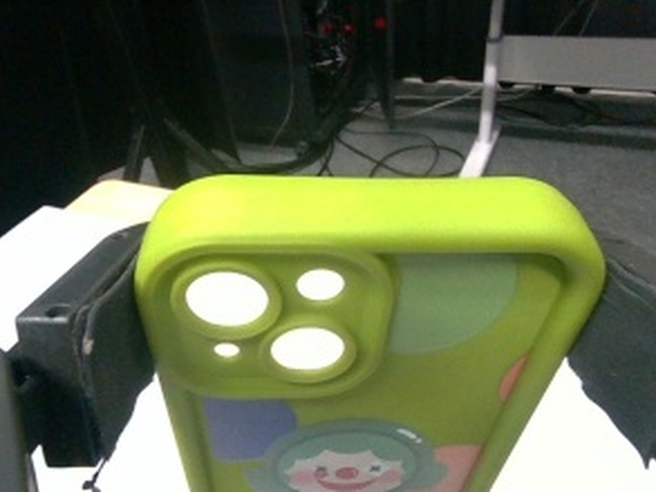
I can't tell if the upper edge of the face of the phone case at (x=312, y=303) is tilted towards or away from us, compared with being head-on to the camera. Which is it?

Towards

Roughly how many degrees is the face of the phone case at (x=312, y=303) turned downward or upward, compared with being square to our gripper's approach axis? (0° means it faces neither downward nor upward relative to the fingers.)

Down by 16°

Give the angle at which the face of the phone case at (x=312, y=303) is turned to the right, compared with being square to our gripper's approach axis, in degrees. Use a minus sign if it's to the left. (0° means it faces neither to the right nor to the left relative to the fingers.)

2

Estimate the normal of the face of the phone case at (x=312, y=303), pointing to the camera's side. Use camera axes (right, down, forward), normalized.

[0.07, 0.59, -0.80]

